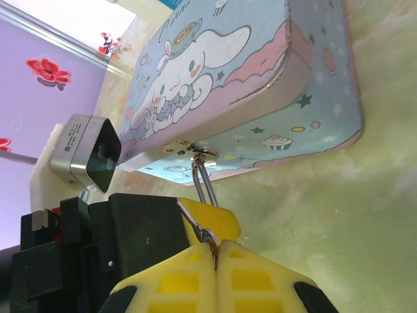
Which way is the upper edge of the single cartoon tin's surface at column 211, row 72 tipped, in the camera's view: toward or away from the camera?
away from the camera
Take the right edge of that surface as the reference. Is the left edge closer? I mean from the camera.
nope
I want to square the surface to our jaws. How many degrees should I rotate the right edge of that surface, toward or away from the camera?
turn it away from the camera by 48 deg
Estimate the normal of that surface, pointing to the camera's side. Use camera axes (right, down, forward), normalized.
(-0.76, -0.29, -0.58)
